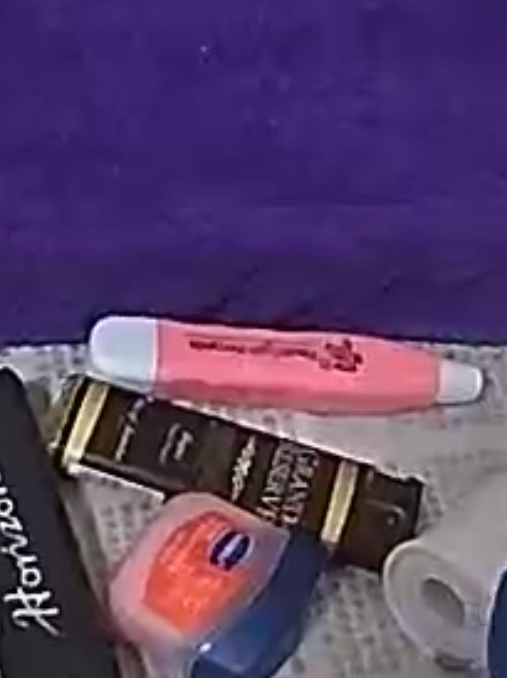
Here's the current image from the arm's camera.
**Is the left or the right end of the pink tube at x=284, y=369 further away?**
Right

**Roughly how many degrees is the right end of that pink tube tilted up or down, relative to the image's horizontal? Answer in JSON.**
{"direction": "down", "degrees": 5}

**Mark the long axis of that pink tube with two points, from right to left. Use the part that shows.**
x=483, y=384 and x=85, y=352

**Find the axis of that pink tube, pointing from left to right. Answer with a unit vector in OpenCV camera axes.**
x=0.97, y=0.09, z=0.23

